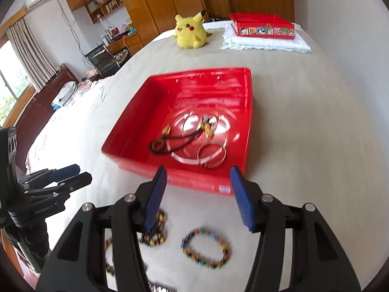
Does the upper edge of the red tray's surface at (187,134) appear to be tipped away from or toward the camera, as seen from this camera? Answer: Away
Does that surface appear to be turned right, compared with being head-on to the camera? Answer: No
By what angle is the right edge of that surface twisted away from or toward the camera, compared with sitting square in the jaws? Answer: 15 degrees toward
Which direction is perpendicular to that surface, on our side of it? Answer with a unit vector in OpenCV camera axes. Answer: (-0.27, -0.51, -0.82)
